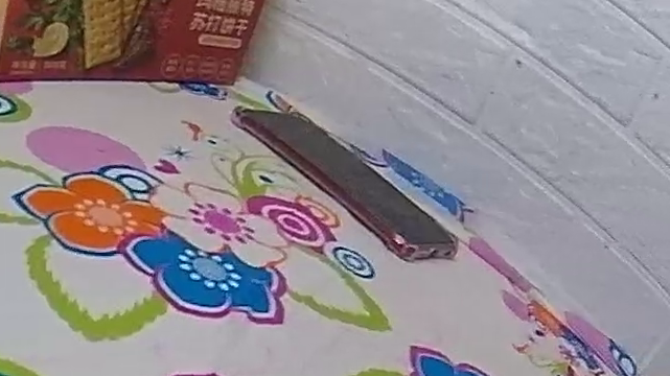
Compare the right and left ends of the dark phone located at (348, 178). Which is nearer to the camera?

right

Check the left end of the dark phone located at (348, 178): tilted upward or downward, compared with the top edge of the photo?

up

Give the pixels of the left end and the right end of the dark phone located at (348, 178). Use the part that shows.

(242, 100) and (447, 264)

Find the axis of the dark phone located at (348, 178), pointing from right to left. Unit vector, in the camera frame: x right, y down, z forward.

(-0.70, -0.55, 0.45)

